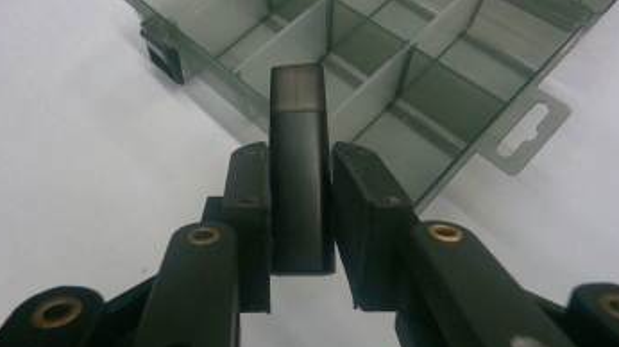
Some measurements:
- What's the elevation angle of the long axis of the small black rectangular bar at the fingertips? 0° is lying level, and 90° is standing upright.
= 6°.
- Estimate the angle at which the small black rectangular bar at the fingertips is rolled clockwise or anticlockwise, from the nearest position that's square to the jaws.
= 1° anticlockwise.
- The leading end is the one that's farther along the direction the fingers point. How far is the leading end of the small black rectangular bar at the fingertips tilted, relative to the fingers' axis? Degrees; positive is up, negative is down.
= 55
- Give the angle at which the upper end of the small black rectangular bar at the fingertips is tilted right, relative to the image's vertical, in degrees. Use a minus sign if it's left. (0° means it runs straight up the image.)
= -2
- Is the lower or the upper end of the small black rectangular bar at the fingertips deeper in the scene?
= The upper end.
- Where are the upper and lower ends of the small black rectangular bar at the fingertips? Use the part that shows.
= <296, 66> and <304, 273>
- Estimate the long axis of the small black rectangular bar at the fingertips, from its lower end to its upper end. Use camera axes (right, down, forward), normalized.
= [-0.05, -0.95, 0.32]
